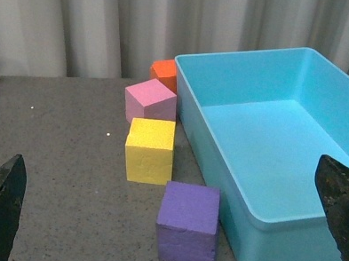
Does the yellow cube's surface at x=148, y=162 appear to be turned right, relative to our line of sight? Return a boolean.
false
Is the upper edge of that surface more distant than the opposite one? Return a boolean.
false
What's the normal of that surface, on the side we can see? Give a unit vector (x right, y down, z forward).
[-0.09, 0.65, -0.75]
